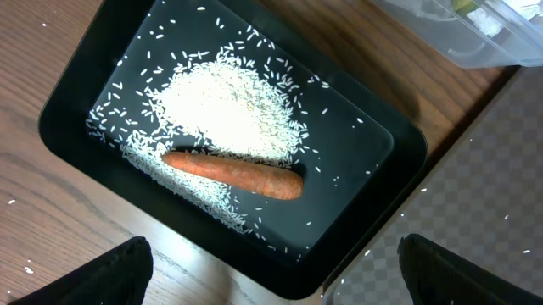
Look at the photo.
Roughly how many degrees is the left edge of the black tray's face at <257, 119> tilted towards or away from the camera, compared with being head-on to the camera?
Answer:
3 degrees away from the camera
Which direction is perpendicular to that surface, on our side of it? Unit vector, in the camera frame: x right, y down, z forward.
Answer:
(0.00, 0.19, -0.98)
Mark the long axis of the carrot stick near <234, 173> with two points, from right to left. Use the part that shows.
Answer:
<302, 189> and <162, 156>
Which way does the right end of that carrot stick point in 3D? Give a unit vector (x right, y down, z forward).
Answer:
(0.97, 0.23, -0.03)
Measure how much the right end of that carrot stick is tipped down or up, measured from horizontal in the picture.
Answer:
13 degrees down
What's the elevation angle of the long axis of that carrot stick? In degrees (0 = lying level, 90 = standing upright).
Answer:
4 degrees
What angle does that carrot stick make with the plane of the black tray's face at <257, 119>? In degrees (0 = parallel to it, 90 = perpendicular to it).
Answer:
4 degrees
